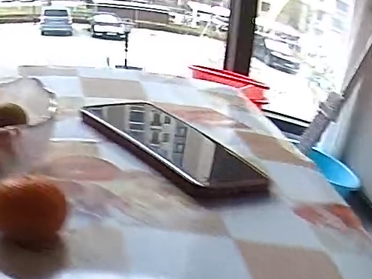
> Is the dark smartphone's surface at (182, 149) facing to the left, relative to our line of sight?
No
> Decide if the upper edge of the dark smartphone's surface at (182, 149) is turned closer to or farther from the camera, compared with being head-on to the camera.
Farther
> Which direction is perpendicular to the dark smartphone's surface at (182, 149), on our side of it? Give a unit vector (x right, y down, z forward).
(0.15, -0.92, -0.36)
